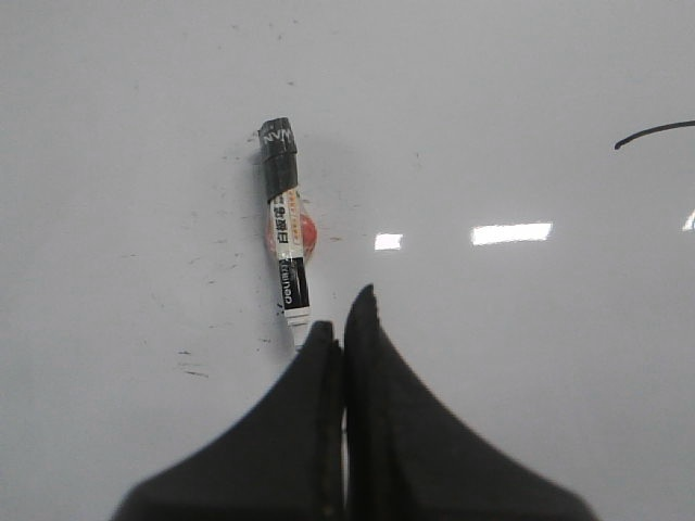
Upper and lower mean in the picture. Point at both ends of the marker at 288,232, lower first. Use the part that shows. 300,344 and 274,119
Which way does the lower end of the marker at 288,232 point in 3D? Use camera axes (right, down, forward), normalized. [0.12, 0.99, -0.03]
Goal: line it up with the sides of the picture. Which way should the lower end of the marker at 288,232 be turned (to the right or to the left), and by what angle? turn it to the left by 7°
